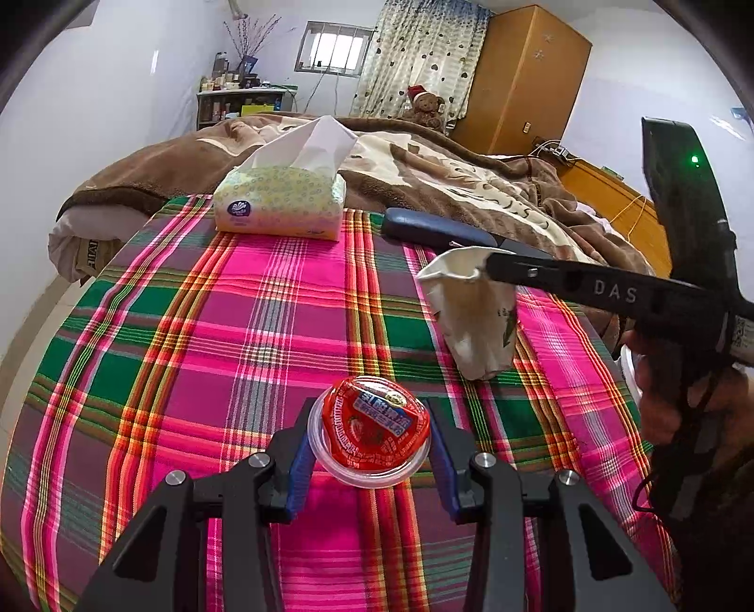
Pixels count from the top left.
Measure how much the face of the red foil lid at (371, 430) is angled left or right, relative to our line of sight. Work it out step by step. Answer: Normal (right, down, forward): x=0.03, y=-0.37, z=-0.93
Result: Right by 1 degree.
